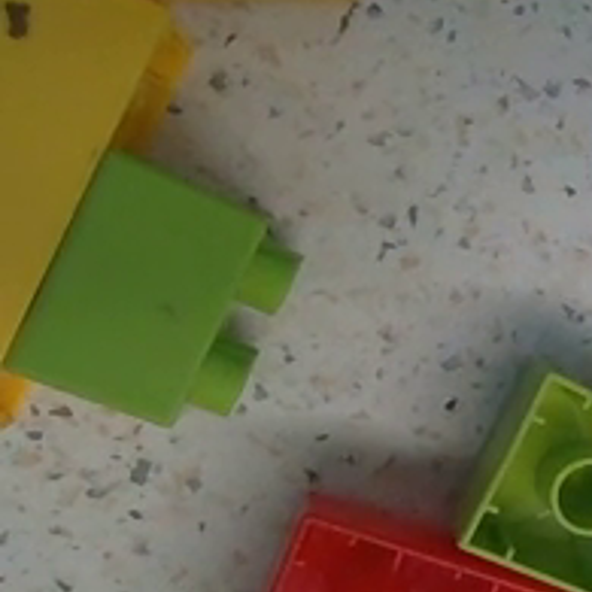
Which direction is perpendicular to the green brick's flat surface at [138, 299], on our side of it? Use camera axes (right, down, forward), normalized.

(-0.04, 0.05, -1.00)

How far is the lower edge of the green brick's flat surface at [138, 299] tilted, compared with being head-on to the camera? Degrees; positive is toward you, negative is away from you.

-3

